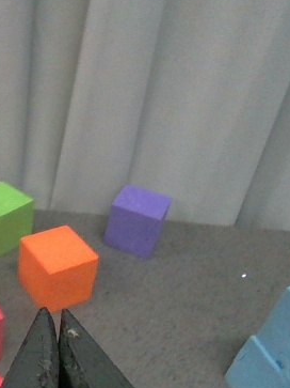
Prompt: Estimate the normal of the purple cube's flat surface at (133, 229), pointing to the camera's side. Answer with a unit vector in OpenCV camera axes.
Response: [-0.27, 0.42, -0.87]

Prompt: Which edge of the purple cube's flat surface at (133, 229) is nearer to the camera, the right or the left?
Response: The right edge

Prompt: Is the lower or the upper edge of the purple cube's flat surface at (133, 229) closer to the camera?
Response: The upper edge

